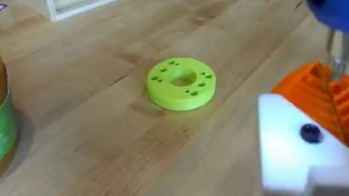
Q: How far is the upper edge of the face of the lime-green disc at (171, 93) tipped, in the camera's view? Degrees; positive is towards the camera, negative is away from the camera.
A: -45
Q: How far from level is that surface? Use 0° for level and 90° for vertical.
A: 3 deg
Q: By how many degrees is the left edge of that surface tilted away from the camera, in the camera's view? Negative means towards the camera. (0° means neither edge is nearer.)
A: 5
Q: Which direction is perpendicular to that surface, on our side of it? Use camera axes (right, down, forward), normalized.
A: (-0.06, -0.69, -0.72)
